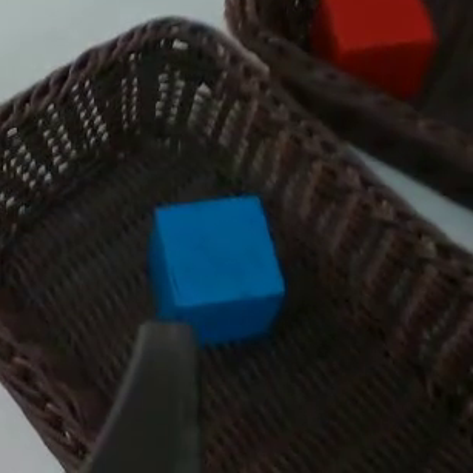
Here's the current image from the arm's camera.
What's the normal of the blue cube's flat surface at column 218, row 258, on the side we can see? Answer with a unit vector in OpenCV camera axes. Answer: (0.13, -0.46, -0.88)
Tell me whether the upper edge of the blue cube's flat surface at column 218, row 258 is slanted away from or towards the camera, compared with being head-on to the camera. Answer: Away.
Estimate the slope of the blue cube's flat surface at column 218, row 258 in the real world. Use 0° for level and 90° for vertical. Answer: 3 deg.
